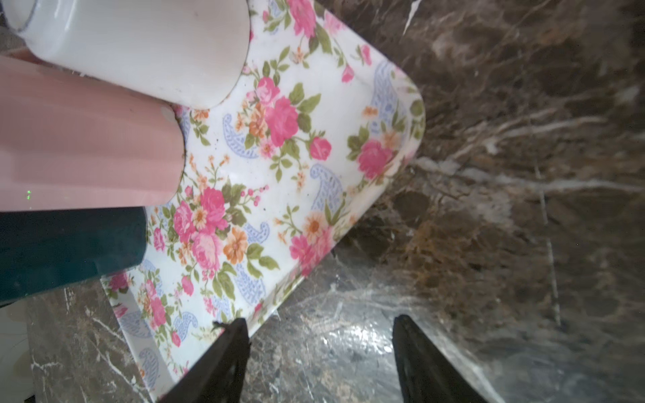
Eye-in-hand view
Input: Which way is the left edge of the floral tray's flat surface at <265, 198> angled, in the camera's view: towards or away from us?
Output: away
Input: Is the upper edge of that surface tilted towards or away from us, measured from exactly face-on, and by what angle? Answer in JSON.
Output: {"direction": "towards", "degrees": 4}
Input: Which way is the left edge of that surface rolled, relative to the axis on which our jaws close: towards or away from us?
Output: away
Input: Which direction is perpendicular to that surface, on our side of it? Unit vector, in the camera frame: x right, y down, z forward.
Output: x=-0.44, y=0.07, z=-0.89
